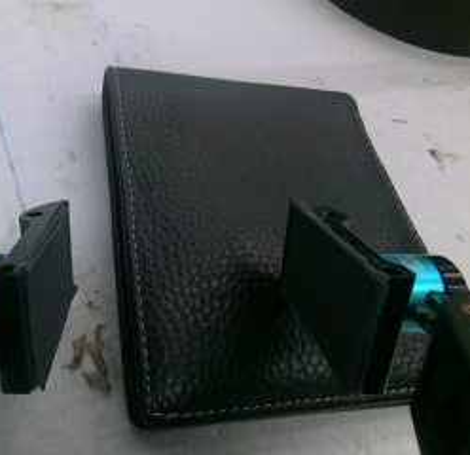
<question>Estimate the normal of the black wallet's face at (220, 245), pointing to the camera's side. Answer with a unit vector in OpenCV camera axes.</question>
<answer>[0.36, -0.52, -0.78]</answer>
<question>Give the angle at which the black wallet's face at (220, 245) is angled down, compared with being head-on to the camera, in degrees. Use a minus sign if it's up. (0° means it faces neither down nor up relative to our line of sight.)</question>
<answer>-31</answer>
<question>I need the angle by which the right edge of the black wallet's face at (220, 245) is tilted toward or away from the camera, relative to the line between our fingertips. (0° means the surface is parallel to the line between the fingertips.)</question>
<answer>Away by 10 degrees</answer>
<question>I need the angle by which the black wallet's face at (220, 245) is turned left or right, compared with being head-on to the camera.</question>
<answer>Right by 23 degrees</answer>
